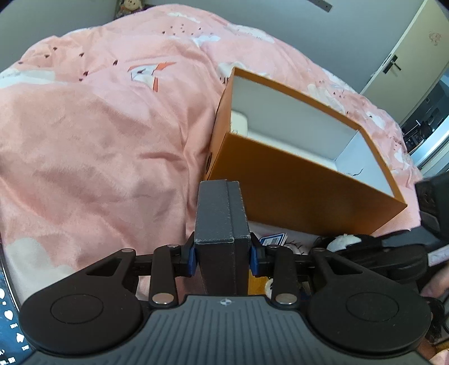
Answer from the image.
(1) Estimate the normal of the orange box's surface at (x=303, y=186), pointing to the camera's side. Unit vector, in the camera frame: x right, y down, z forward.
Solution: [-0.08, 0.73, -0.67]
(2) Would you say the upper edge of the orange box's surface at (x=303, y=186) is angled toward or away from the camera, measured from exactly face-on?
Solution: toward
